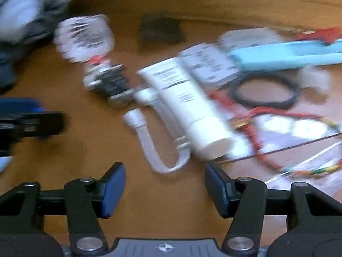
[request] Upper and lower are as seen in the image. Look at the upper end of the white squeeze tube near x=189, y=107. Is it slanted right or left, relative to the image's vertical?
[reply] Left.
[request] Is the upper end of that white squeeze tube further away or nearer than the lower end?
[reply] Further away.
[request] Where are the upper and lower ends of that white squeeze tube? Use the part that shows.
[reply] x=154, y=58 and x=224, y=156
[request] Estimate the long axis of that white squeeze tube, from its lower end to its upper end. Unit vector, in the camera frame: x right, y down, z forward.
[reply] x=-0.35, y=-0.62, z=0.70
